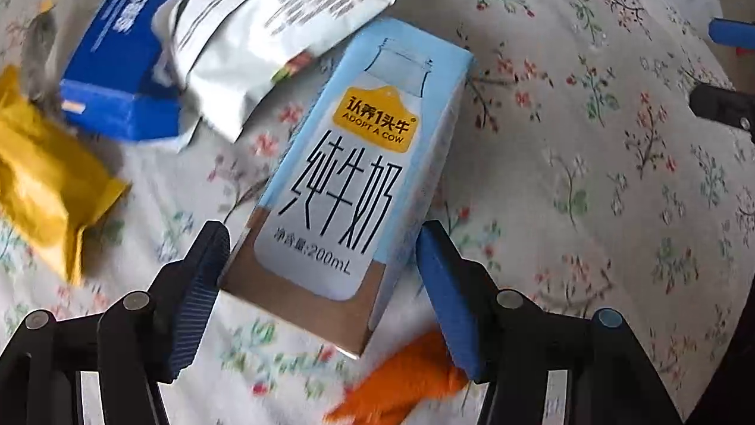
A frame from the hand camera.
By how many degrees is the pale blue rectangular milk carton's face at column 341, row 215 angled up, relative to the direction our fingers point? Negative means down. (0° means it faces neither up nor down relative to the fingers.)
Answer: 38
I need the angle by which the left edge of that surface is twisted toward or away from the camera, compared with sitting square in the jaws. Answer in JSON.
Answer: {"direction": "away", "degrees": 2}
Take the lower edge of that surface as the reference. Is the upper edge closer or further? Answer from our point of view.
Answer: further
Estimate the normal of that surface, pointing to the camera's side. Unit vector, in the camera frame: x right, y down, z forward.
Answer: [0.11, -0.16, -0.98]
